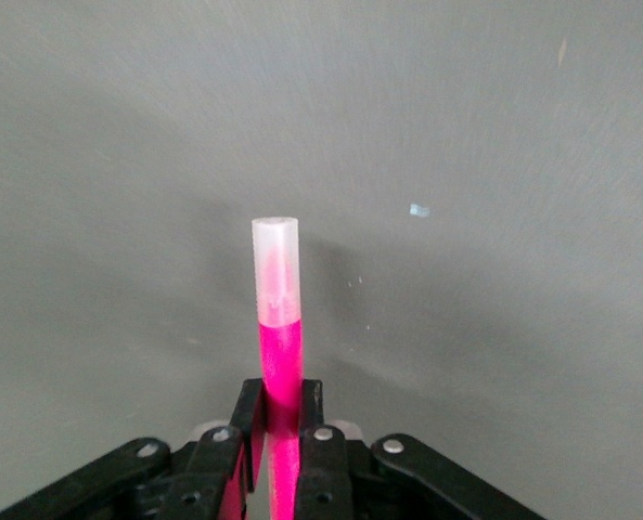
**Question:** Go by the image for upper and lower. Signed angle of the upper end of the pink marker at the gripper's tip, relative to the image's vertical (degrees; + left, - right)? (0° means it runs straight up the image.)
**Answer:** 2

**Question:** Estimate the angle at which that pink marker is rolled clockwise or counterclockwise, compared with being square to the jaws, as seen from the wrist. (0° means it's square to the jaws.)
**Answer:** 0°

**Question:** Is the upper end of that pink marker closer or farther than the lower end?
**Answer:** Closer

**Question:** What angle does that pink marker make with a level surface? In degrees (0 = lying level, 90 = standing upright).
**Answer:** 4°

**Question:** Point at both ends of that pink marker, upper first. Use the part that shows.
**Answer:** column 276, row 218 and column 286, row 519

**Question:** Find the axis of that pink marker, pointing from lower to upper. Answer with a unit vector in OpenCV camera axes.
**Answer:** x=-0.01, y=-0.98, z=-0.20

